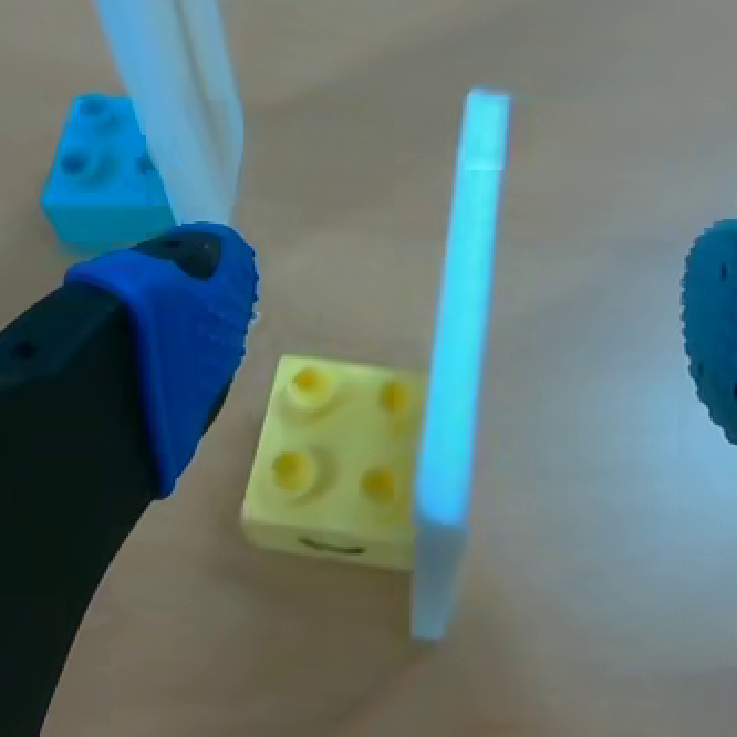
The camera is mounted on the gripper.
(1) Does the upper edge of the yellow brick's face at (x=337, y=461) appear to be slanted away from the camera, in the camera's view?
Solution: Yep.
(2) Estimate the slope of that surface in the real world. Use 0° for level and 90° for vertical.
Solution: 2°.
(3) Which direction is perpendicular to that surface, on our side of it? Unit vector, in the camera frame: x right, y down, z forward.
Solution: (-0.05, -0.36, -0.93)
